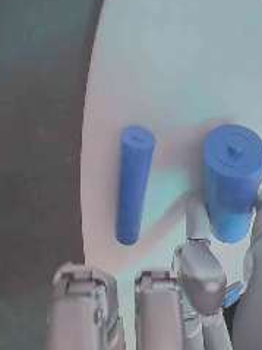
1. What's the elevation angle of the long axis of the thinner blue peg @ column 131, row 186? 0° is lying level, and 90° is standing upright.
1°
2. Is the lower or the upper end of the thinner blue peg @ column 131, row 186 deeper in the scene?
lower
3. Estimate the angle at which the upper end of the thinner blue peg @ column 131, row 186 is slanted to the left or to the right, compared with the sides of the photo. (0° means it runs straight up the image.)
right by 5°
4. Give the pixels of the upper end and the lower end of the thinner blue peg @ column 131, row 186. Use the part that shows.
column 138, row 126 and column 128, row 245
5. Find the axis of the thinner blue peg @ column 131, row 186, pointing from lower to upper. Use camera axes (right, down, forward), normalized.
x=0.08, y=-0.81, z=-0.58
